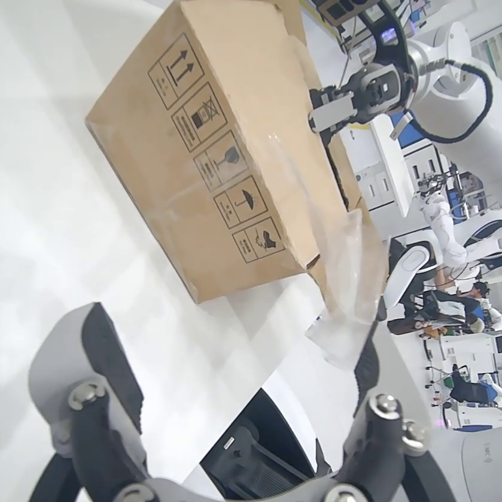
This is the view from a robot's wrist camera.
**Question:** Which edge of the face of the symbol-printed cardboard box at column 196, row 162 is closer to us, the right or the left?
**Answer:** the right edge

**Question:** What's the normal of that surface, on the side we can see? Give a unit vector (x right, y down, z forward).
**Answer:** x=-0.45, y=0.36, z=-0.81

